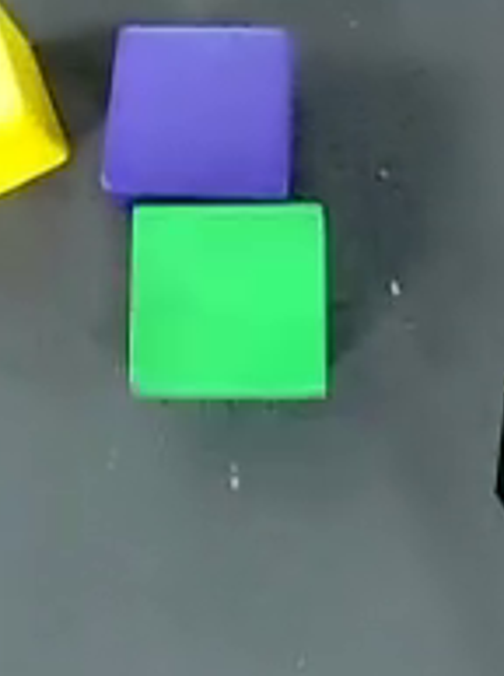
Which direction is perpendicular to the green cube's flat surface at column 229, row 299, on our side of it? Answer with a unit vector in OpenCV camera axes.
[-0.04, -0.02, -1.00]
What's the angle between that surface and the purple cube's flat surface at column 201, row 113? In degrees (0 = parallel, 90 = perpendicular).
1 deg
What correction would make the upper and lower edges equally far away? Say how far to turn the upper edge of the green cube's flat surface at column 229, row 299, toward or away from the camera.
turn it toward the camera by 4 deg
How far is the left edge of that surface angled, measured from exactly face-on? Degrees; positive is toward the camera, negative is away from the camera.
-4
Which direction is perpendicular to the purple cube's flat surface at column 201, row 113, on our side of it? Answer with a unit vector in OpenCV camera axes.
[-0.05, -0.03, -1.00]
